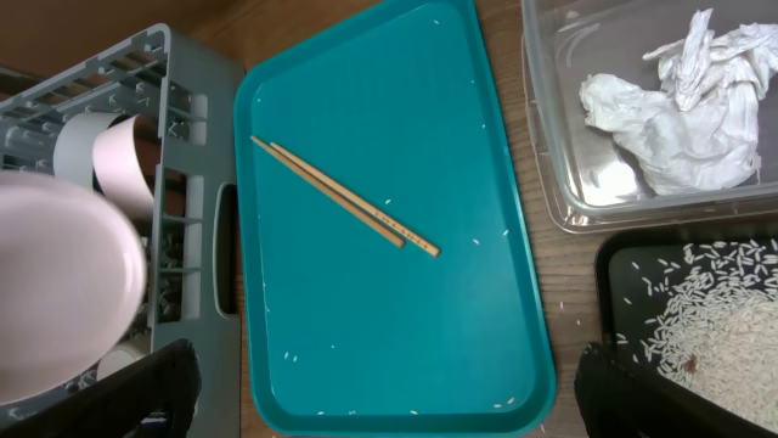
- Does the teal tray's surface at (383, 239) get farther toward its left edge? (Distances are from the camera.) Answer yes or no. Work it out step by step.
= Normal (right, down, forward): [-0.44, -0.13, -0.89]
Result: Yes
